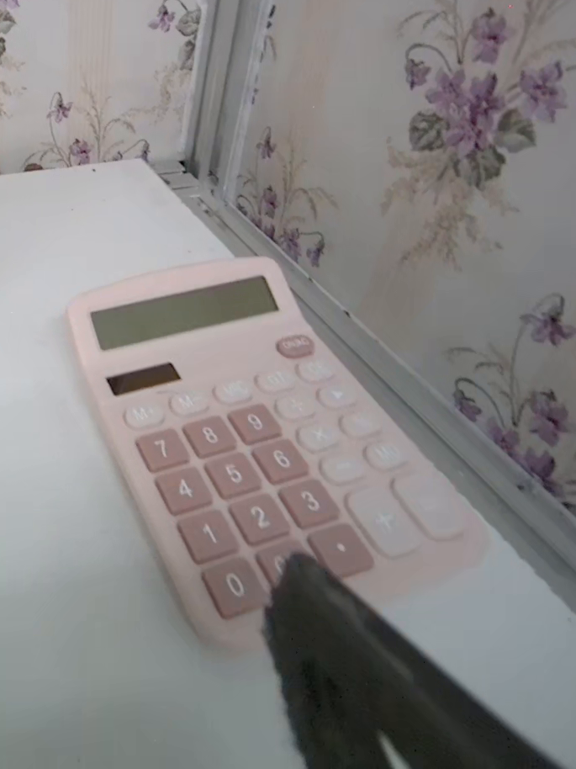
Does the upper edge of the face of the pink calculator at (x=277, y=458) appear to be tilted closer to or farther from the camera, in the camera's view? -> Farther from the camera
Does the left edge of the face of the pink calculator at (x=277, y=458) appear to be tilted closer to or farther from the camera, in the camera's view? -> Closer to the camera
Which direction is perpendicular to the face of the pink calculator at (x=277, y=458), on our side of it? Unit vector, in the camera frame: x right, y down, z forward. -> (0.30, -0.63, -0.72)
